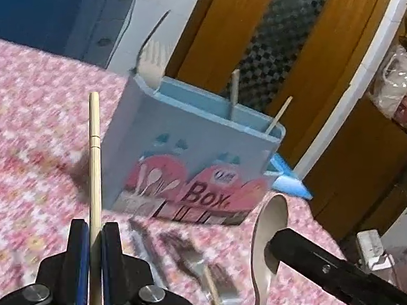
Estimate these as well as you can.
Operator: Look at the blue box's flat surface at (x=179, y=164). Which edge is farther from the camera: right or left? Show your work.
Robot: Normal (right, down, forward): x=0.34, y=0.55, z=-0.76
Result: the right edge
